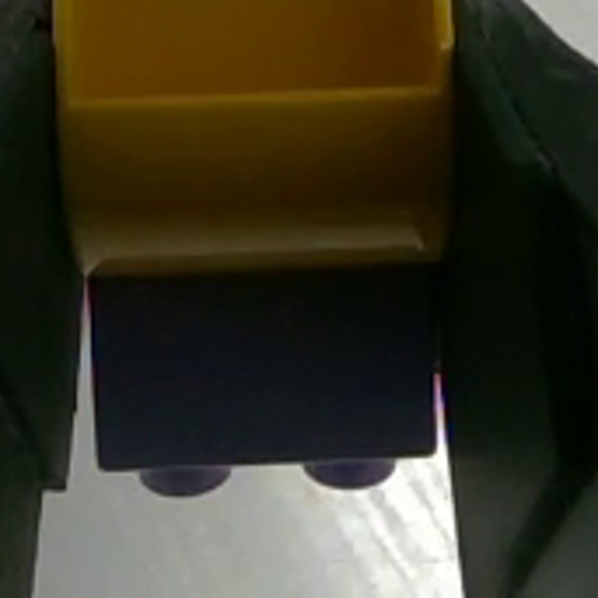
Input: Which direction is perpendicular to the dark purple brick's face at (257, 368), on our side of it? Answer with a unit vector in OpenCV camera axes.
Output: [0.04, 0.62, -0.78]
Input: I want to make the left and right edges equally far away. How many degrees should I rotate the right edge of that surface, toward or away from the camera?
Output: turn it 1° toward the camera
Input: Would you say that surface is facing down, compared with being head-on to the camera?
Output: yes
